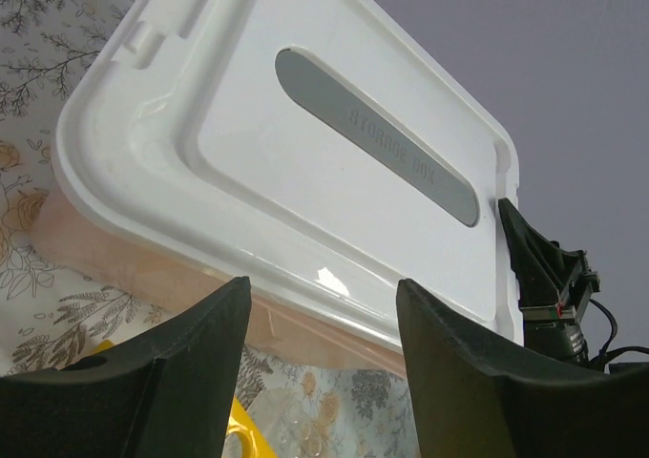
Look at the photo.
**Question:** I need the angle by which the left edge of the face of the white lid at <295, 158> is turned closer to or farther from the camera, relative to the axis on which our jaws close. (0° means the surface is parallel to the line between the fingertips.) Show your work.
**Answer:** Normal (right, down, forward): [0.62, -0.26, -0.74]
Line between the fingertips: [1.00, 0.00, -0.01]
Result: Closer by 39 degrees

